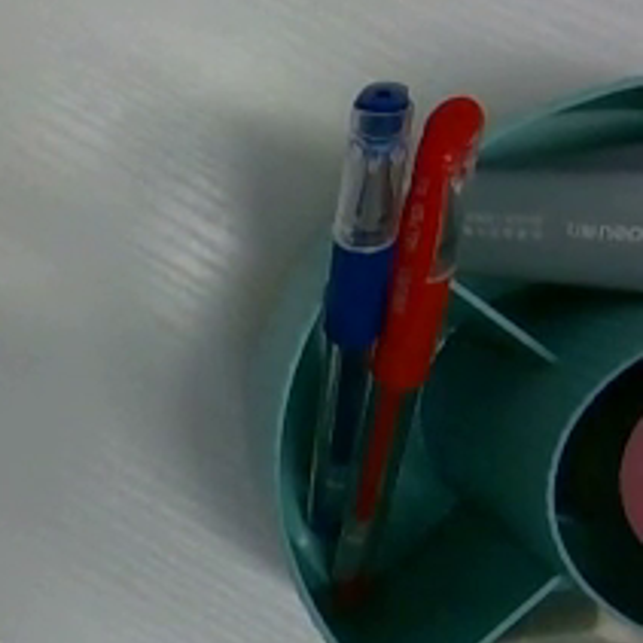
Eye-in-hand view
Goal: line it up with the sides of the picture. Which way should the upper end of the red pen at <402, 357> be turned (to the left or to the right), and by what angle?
Turn it left by 12 degrees.
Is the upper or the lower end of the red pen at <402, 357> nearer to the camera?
Upper.
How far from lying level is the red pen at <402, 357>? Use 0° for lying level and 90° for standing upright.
40 degrees.
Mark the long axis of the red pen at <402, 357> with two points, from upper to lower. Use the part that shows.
<459, 98> and <348, 603>
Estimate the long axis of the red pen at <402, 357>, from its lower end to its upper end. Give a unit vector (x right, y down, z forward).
x=0.08, y=-0.70, z=-0.71
